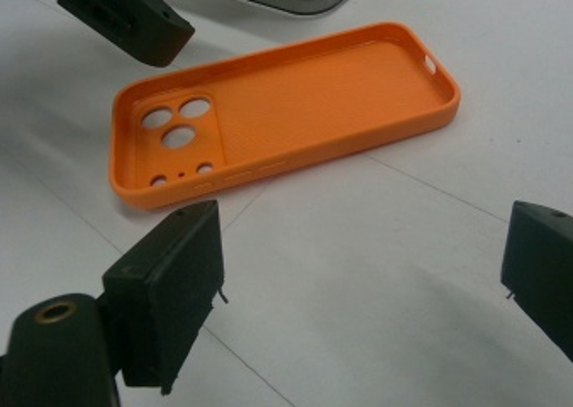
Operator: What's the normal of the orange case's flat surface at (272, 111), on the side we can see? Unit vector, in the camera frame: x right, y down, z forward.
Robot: x=-0.17, y=-0.55, z=-0.82
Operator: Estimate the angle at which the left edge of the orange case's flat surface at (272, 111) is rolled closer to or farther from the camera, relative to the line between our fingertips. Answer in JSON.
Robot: {"direction": "farther", "degrees": 5}
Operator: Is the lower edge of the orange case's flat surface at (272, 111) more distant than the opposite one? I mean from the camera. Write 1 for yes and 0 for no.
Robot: 0
